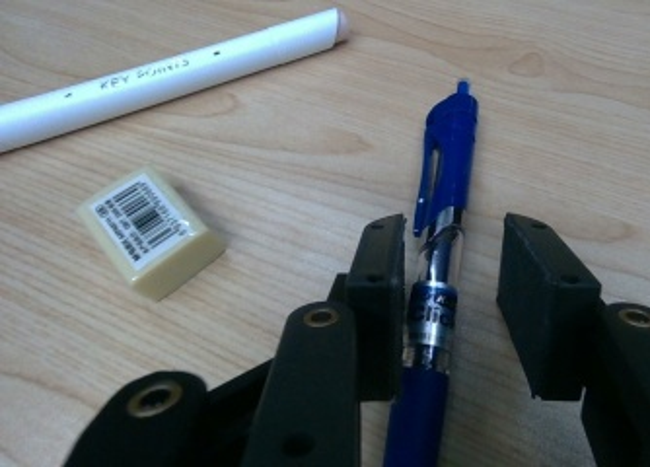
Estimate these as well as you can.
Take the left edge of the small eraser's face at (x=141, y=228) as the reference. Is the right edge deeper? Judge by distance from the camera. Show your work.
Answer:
Normal (right, down, forward): [-0.20, -0.48, -0.85]
Result: No
